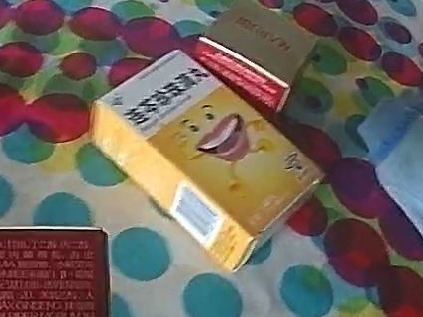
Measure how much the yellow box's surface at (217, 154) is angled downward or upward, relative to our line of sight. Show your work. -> Normal (right, down, forward): [0.23, -0.56, -0.79]
Result: Up by 36°
